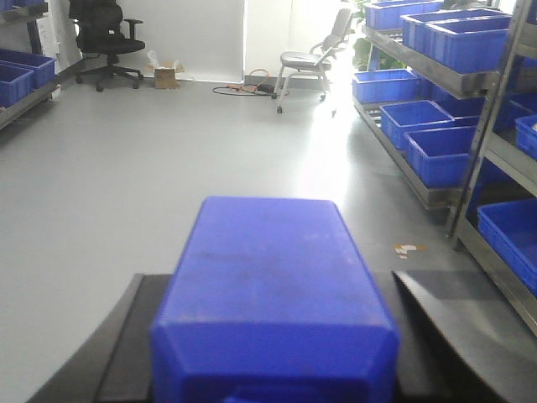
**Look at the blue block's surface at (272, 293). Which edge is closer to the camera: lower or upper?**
Lower.

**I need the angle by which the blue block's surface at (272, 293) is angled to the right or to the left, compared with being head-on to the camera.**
Right by 2 deg.

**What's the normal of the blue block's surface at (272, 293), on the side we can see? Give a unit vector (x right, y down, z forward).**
x=0.01, y=-0.92, z=-0.40

